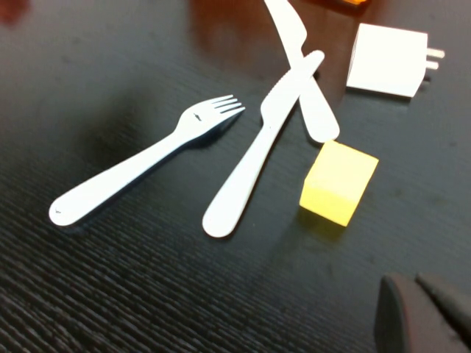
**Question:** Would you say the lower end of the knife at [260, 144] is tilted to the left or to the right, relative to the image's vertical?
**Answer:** to the left

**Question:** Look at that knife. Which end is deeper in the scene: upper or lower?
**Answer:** the upper end

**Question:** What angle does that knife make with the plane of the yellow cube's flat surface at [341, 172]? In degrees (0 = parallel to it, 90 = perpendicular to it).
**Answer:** 4°

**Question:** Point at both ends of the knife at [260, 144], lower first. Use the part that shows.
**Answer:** [213, 236] and [310, 45]

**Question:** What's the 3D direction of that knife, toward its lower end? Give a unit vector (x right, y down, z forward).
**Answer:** (-0.41, 0.80, -0.44)

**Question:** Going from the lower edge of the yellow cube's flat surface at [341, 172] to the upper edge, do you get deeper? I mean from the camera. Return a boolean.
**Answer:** true

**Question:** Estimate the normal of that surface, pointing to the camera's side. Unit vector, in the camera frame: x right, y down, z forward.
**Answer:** (-0.04, -0.44, -0.90)

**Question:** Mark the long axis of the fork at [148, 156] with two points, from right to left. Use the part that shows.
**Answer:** [237, 95] and [52, 221]

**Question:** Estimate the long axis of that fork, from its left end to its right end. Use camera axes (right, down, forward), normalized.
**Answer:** (0.78, -0.57, 0.24)

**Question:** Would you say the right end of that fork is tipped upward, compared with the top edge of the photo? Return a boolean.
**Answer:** true

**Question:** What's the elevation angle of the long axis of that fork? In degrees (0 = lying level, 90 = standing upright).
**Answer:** 4°

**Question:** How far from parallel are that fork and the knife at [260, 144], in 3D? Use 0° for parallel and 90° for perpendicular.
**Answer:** 27°

